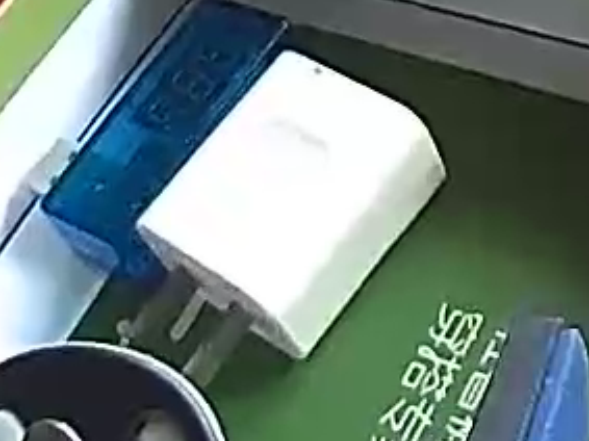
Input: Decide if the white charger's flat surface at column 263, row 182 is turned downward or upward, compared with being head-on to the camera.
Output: up
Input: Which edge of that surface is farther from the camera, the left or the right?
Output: left
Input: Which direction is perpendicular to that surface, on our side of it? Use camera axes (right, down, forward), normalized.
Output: (-0.32, -0.53, -0.78)
